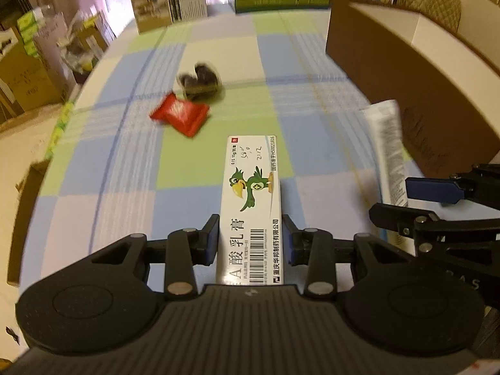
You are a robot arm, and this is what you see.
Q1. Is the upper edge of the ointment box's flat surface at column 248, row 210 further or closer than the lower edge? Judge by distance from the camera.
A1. Further.

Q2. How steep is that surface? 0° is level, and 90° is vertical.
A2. 3 deg.

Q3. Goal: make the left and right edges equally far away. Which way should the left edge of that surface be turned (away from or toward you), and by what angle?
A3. Turn it 1 deg toward me.

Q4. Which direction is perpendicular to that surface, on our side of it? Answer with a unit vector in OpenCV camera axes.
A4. [-0.02, -0.45, -0.89]

